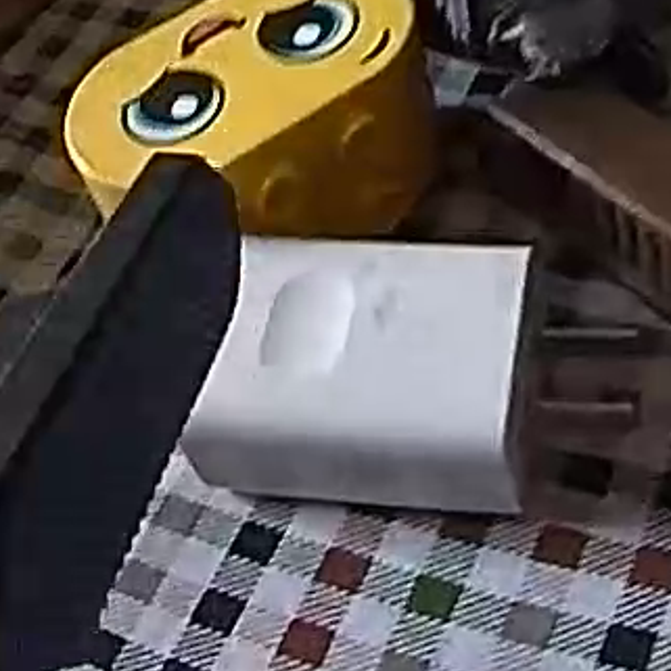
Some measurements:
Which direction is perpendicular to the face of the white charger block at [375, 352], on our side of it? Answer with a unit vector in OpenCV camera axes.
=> [-0.22, -0.56, -0.80]
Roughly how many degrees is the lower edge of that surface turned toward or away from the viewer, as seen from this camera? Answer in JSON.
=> {"direction": "toward", "degrees": 34}
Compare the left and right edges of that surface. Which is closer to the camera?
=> right
